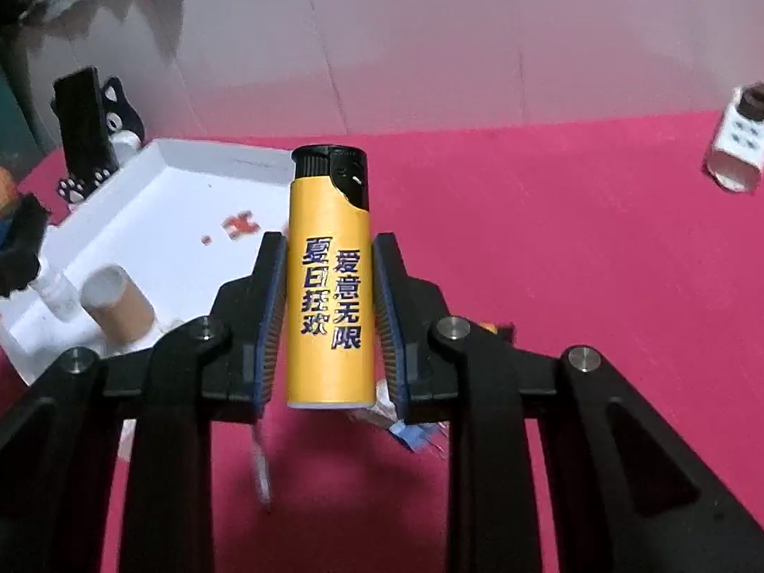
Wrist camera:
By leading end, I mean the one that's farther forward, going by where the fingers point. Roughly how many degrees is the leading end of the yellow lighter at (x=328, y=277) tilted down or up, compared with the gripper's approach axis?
42 degrees up
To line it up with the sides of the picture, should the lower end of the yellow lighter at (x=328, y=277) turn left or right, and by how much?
turn it 1 degree right
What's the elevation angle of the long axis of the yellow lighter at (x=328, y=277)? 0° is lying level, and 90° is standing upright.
23 degrees
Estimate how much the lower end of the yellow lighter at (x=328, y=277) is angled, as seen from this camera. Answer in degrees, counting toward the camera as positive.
16
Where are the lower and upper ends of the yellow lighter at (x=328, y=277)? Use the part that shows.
(x=325, y=408) and (x=331, y=145)
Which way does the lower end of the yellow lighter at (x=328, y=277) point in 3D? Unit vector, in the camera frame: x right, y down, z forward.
x=0.03, y=0.97, z=-0.22
